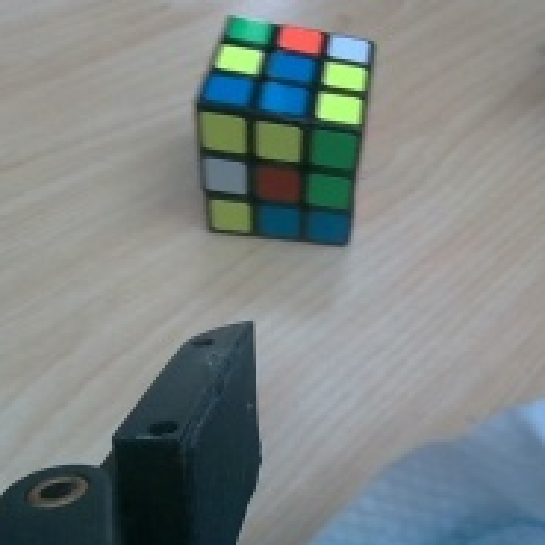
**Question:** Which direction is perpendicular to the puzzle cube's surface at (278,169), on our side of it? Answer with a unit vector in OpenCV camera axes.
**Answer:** (-0.14, 0.73, -0.67)

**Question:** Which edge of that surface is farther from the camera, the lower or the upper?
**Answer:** lower

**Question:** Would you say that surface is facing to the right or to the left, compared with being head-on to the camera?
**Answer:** left

